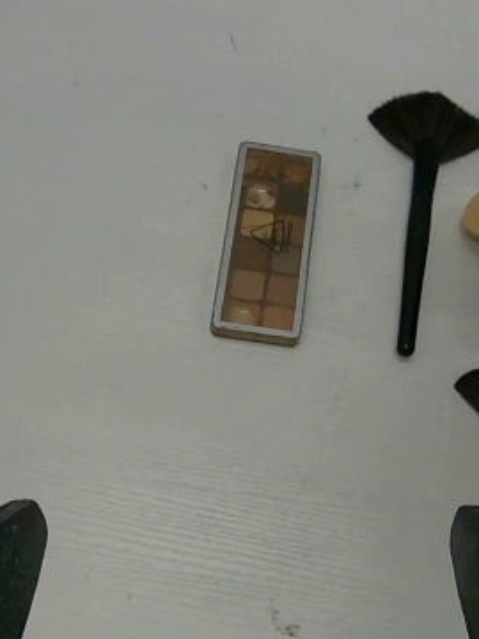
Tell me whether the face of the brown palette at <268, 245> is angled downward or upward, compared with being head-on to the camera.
Up
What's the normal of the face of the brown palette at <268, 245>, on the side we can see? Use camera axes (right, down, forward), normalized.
x=0.02, y=-0.44, z=-0.90
